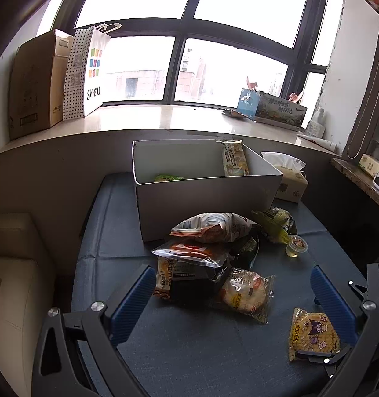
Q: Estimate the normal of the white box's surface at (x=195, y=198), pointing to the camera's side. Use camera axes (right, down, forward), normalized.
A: (0.31, 0.56, -0.77)
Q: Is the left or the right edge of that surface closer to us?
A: Left.
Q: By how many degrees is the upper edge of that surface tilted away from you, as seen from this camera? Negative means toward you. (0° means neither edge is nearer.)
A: -36
